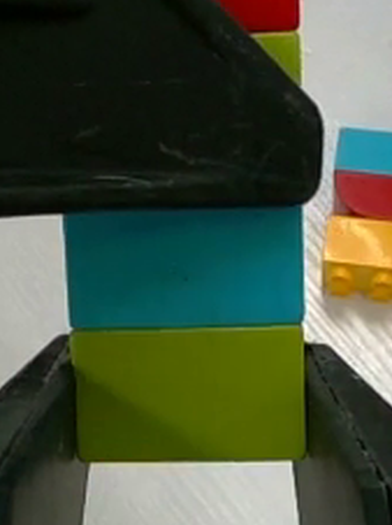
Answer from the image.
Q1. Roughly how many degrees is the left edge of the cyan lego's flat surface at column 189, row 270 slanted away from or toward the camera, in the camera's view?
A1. Away by 4°

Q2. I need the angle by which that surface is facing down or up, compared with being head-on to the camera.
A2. Down by 11°

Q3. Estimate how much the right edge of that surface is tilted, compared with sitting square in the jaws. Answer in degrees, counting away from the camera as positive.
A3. -3

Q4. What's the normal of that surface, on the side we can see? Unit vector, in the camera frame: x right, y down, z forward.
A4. x=-0.06, y=0.19, z=-0.98

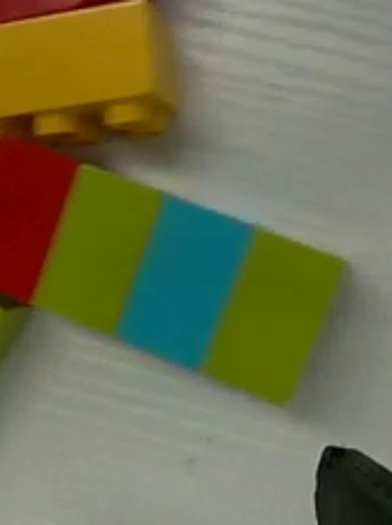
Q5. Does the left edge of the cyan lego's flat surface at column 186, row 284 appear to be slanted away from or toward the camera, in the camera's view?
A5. Away

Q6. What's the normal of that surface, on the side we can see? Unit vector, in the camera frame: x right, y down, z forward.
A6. x=-0.16, y=0.02, z=-0.99

